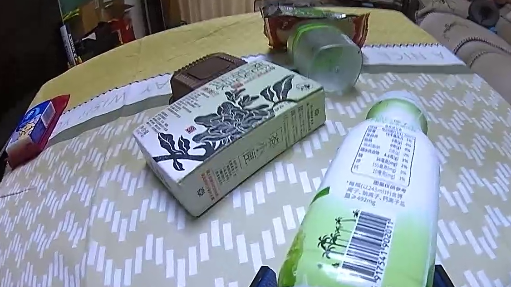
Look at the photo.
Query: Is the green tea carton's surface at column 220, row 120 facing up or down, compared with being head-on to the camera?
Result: Up
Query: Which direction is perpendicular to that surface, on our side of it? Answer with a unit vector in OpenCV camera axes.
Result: (-0.11, -0.74, -0.66)
